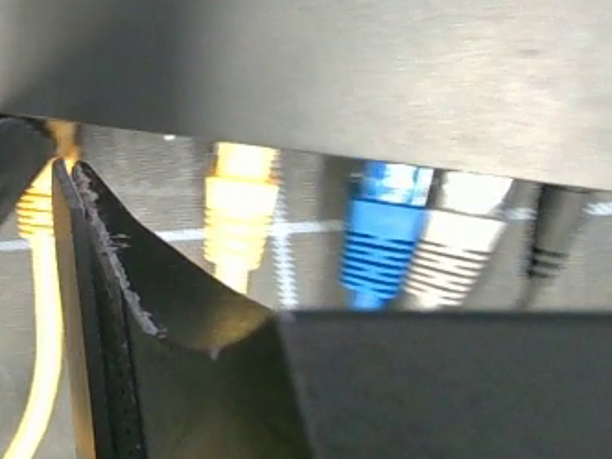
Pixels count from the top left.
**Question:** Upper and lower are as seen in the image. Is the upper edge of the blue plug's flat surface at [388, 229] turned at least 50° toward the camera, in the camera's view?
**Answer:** No

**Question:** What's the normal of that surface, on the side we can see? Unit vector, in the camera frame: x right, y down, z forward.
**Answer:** (0.02, 0.48, -0.88)

